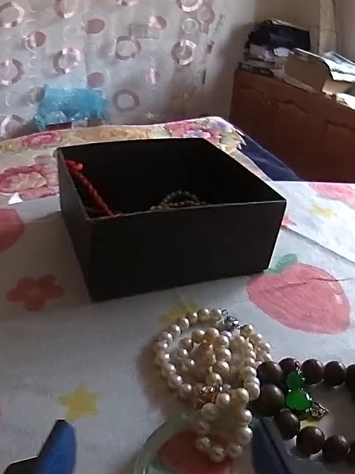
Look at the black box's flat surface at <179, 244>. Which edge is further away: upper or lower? Lower.
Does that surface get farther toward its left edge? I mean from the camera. No.
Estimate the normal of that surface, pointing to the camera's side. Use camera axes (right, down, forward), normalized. x=0.38, y=0.52, z=-0.77
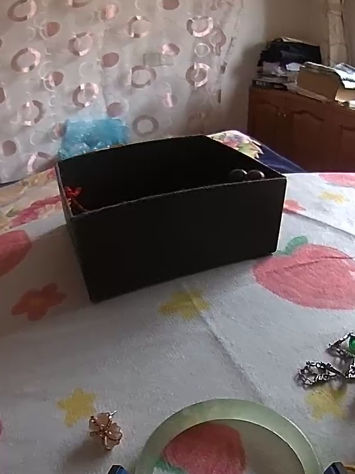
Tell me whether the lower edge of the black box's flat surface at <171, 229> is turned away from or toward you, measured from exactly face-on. Away.
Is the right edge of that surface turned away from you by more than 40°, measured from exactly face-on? No.
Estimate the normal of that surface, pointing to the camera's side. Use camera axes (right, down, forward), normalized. x=0.36, y=0.45, z=-0.82
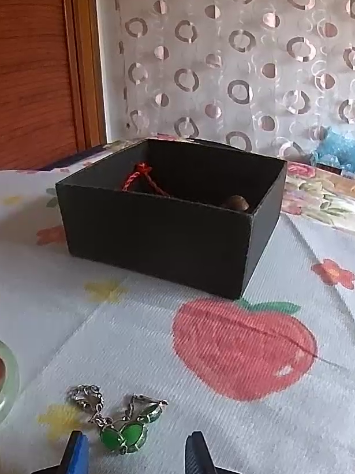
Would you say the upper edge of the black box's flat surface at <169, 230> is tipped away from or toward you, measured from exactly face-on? Toward.
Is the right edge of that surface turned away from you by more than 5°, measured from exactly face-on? No.
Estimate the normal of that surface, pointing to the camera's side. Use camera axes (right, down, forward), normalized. x=-0.41, y=0.44, z=-0.80
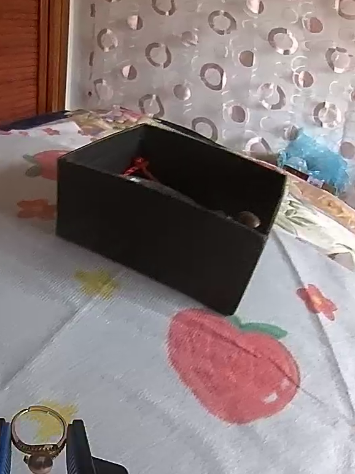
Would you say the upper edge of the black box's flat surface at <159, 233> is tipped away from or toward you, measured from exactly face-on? Toward.
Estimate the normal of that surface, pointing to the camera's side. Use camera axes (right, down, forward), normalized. x=-0.36, y=0.41, z=-0.84
